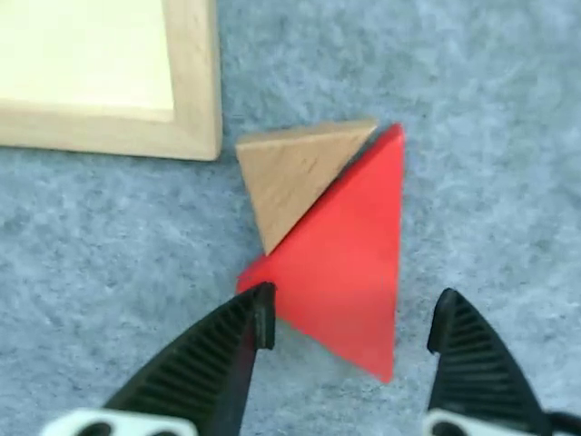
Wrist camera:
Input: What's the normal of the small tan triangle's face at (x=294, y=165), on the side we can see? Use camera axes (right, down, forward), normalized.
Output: [-0.09, 0.54, -0.84]
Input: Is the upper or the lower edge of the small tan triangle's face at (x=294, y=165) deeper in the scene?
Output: Lower
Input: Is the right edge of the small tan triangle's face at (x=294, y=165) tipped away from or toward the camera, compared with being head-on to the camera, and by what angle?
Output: Toward by 5°
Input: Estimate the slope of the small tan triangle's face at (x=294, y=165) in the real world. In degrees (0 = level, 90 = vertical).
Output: 2°
